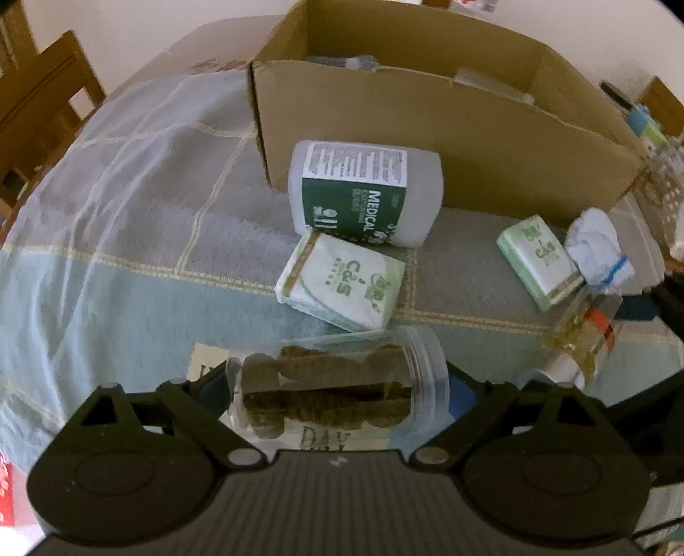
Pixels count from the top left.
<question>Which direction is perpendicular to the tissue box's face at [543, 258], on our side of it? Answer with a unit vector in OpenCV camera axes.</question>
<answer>[-0.01, -0.46, -0.89]</answer>
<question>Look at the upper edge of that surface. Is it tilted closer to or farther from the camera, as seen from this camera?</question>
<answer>Farther from the camera.</answer>
